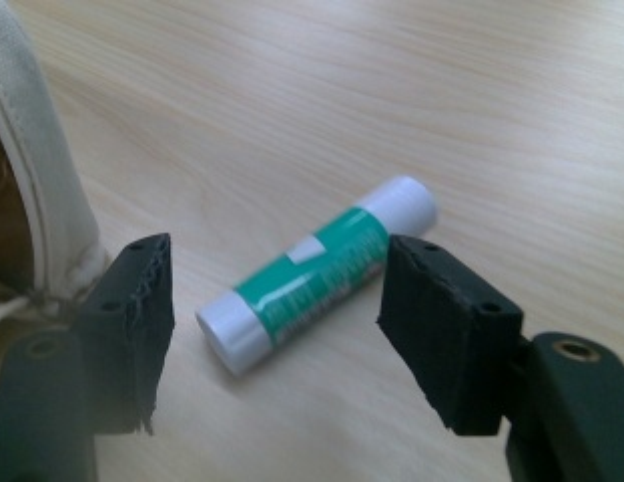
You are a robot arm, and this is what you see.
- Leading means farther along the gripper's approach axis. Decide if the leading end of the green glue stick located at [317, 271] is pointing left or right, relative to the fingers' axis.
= Right
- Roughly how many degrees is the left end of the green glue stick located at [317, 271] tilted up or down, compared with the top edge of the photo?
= 37 deg down
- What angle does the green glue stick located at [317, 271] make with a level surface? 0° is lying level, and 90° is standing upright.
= 1 deg
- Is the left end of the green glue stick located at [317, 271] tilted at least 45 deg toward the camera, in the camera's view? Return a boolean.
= False
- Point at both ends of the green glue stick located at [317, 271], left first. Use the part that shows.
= [213, 349] and [427, 190]
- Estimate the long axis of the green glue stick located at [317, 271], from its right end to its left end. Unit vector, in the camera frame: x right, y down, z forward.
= (-0.74, 0.53, -0.42)
